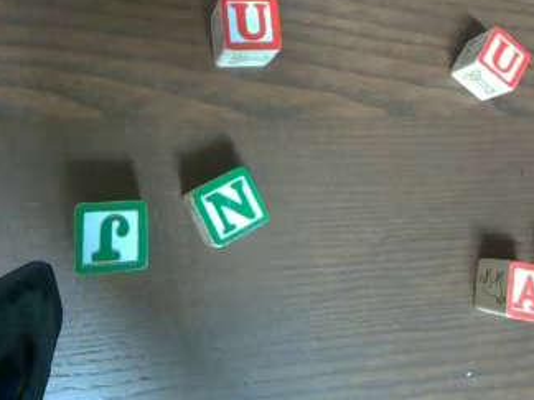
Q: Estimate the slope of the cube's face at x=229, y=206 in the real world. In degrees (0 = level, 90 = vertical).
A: 0 degrees
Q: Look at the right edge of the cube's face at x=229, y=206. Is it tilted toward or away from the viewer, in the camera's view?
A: away from the viewer
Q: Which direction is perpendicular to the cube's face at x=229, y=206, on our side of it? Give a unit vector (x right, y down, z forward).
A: (0.25, -0.05, -0.97)
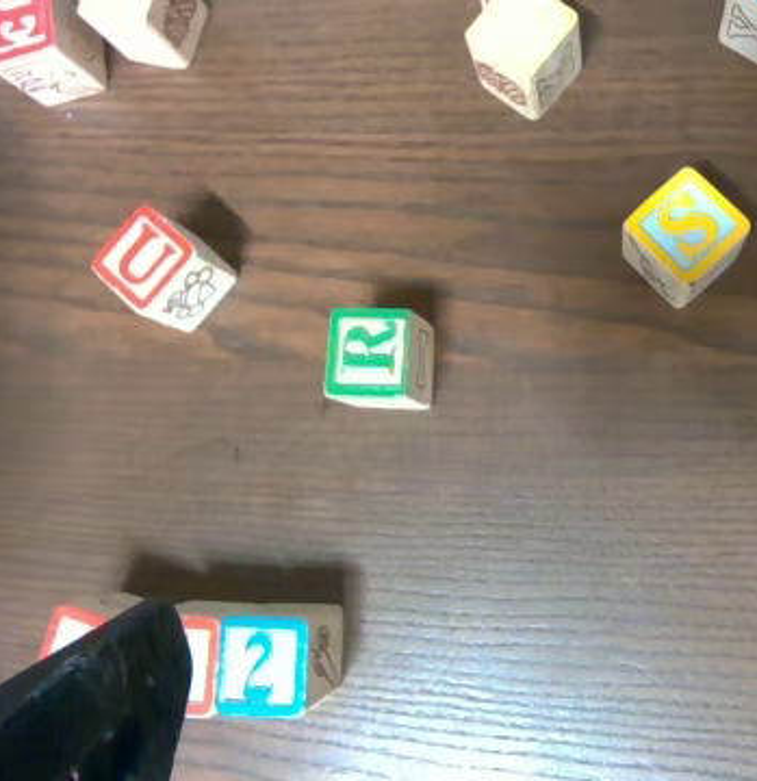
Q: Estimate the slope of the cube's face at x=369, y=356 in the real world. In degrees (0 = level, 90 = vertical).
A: 1 degree
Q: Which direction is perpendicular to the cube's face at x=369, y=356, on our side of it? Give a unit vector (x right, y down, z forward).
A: (-0.33, -0.17, -0.93)
